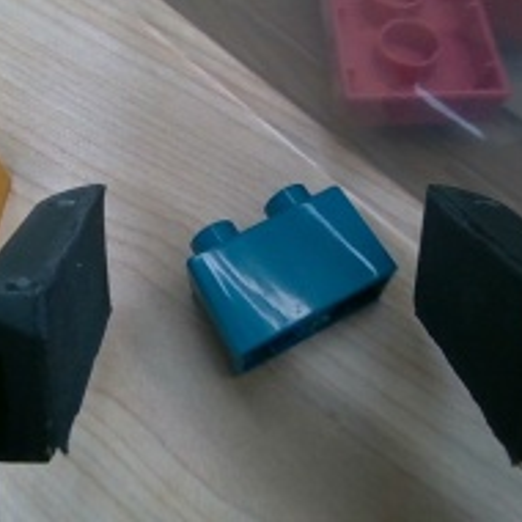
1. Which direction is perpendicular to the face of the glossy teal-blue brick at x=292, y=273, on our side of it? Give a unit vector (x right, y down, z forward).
x=0.04, y=-0.37, z=-0.93
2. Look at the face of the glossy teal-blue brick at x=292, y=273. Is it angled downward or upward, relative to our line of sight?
Up
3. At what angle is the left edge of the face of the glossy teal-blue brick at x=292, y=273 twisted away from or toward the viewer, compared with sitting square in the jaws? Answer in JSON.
{"direction": "away", "degrees": 2}
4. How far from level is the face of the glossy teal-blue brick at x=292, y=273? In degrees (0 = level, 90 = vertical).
1°
